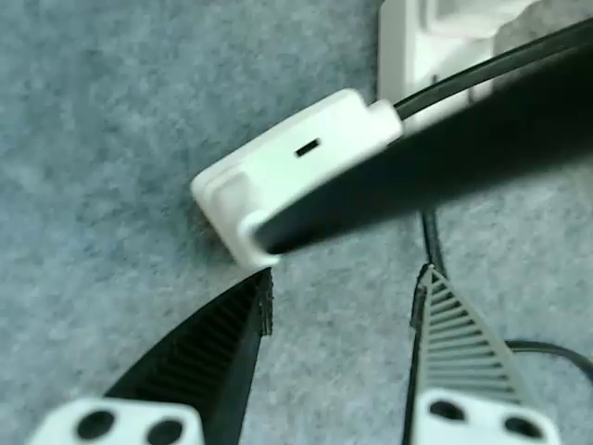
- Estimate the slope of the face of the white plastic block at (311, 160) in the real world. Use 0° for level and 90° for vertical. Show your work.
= Normal (right, down, forward): x=0.28, y=0.05, z=-0.96
Up: x=0.29, y=0.07, z=-0.96
Result: 2 degrees
